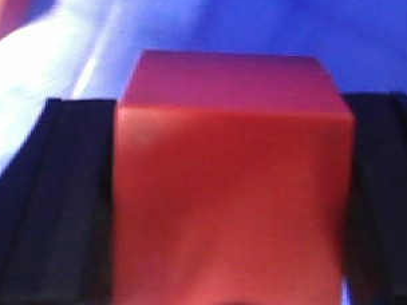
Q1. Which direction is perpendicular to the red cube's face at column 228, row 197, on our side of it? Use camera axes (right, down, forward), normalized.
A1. x=-0.01, y=0.46, z=-0.89

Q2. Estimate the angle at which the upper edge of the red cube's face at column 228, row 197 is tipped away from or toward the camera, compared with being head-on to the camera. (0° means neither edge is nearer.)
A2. toward by 31°

